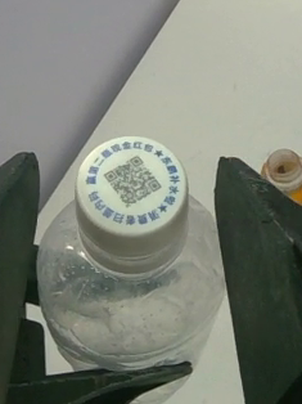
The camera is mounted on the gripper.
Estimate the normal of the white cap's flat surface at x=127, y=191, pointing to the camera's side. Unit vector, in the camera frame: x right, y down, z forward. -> x=0.02, y=-0.23, z=-0.97
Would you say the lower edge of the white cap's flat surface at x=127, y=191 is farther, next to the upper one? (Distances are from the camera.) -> nope
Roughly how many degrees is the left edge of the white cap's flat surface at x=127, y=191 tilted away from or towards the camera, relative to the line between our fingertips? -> away from the camera by 1°
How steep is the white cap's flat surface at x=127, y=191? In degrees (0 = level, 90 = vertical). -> 31°
